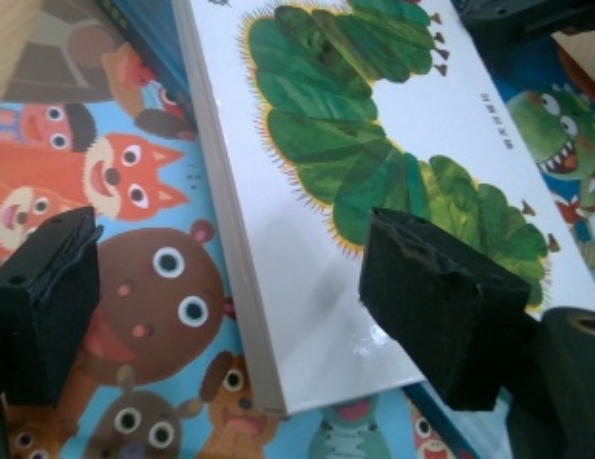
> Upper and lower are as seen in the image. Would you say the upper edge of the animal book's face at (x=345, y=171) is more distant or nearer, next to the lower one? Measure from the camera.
More distant
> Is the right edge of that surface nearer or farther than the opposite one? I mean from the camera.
Farther
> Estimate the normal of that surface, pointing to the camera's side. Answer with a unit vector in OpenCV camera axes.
(0.50, -0.34, -0.79)
